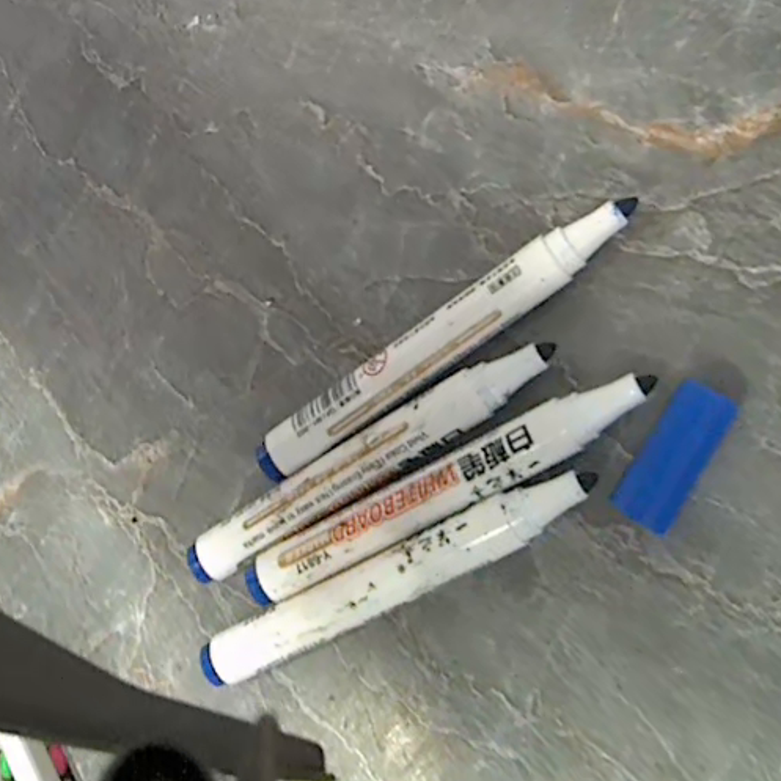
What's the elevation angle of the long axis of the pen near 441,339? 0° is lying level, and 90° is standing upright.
1°

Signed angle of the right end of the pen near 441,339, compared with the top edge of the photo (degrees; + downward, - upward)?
-36

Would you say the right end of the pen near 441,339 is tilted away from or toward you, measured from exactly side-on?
toward me

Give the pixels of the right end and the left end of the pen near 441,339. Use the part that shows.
634,199 and 262,469

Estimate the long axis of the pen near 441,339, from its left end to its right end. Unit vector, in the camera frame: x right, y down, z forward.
x=0.79, y=-0.55, z=-0.29

